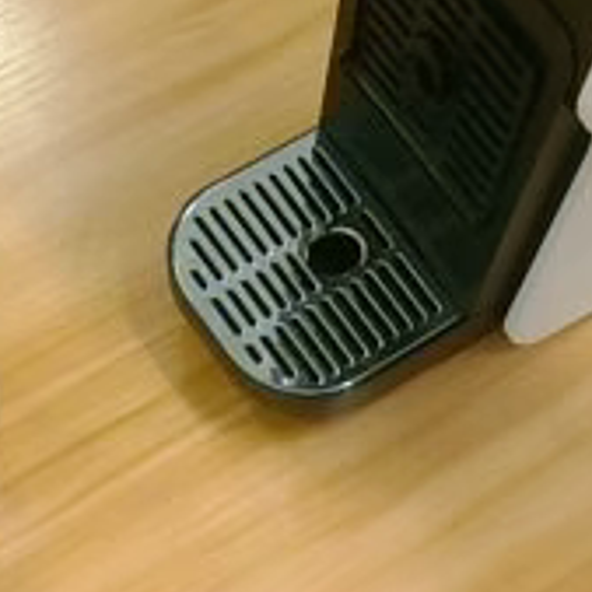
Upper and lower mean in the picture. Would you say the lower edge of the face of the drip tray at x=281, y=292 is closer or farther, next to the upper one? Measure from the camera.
Closer
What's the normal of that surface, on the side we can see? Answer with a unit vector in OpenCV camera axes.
(0.09, -0.55, -0.83)
